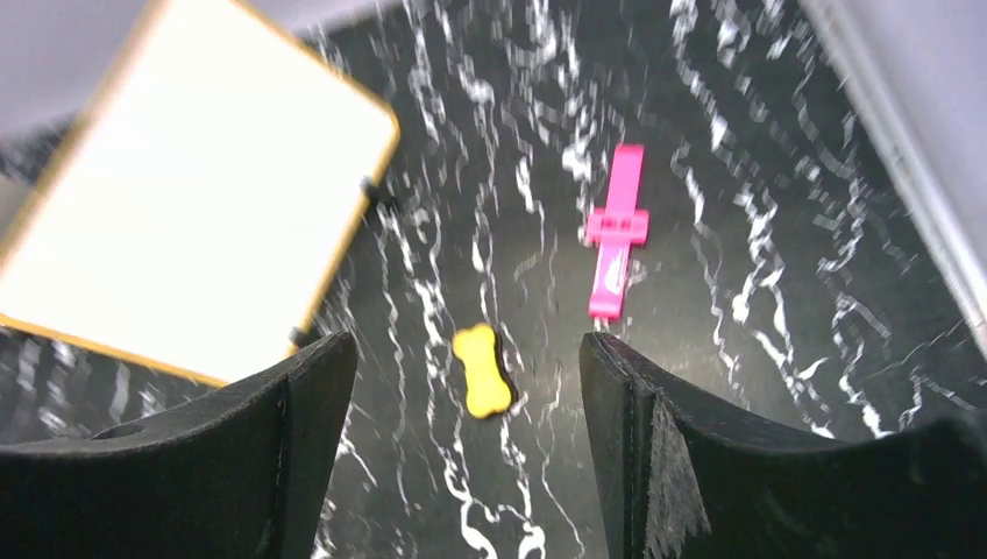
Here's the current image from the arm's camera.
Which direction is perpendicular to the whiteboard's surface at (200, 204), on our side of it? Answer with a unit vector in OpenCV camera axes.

x=0.60, y=0.09, z=-0.80

